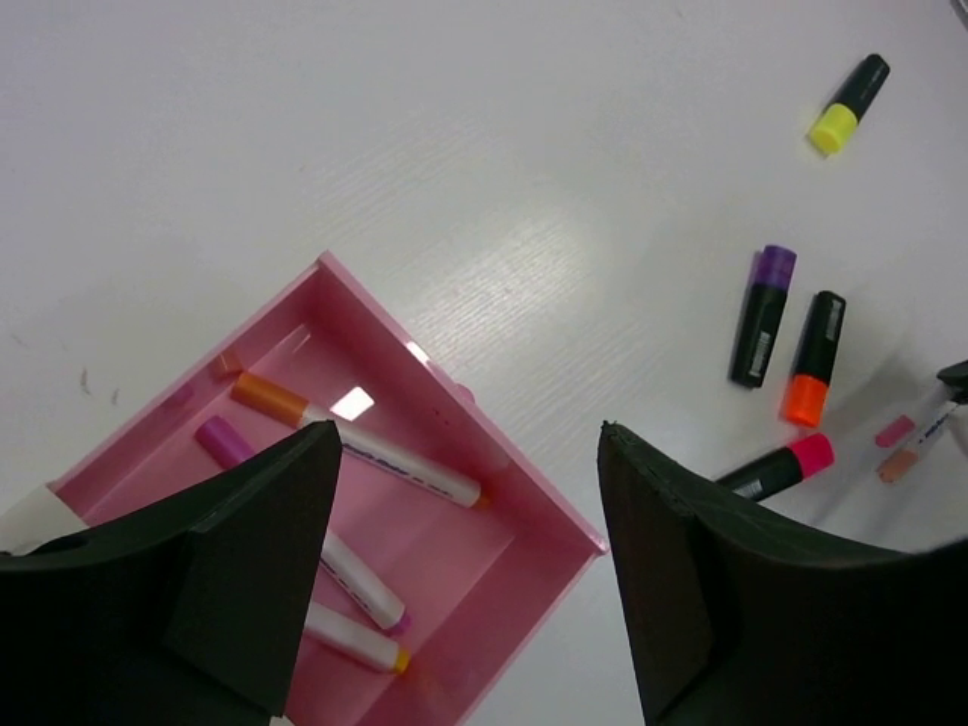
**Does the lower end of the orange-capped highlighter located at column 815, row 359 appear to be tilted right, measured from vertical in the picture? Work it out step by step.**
Ends: lower column 799, row 425; upper column 832, row 291
Result: Nope.

